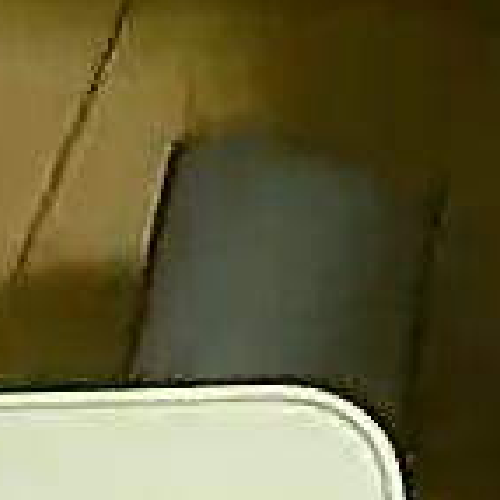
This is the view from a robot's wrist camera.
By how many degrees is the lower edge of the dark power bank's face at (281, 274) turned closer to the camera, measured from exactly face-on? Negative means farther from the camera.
32
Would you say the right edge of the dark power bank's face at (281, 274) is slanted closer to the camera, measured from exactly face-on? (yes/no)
no
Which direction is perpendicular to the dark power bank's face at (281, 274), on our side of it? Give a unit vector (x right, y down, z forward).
[0.17, -0.53, -0.83]
